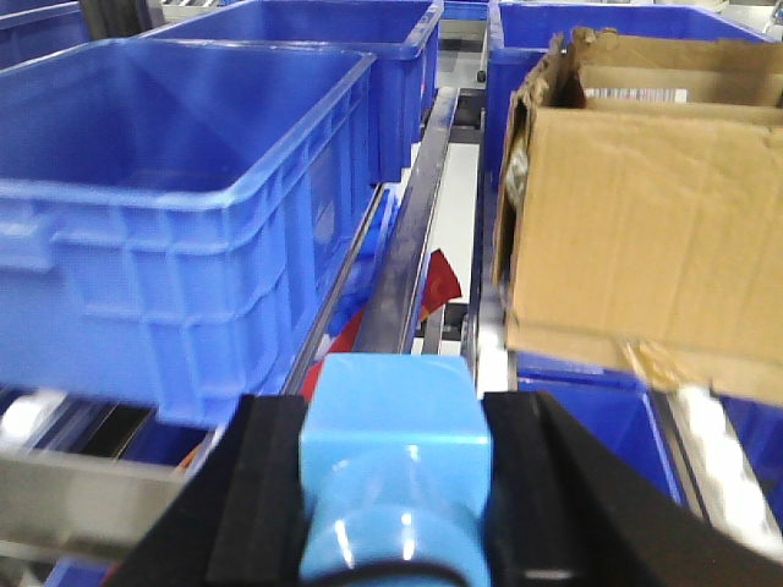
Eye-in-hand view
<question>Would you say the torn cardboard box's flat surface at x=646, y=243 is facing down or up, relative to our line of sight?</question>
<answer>Down</answer>
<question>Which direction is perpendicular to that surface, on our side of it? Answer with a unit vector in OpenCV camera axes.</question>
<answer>x=-0.25, y=0.49, z=-0.84</answer>
